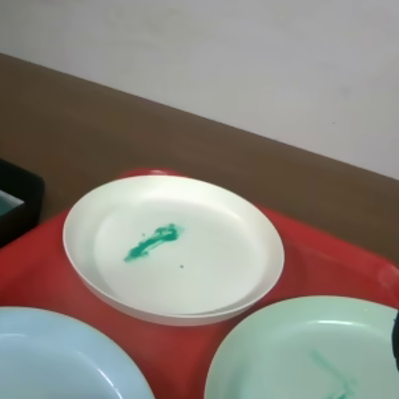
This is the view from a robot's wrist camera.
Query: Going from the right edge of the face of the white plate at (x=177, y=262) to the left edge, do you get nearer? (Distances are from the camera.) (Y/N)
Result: Y
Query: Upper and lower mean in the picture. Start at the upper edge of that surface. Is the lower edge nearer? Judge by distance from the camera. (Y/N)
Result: Y
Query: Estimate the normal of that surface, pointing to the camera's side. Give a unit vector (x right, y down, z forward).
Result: x=0.16, y=-0.80, z=-0.57
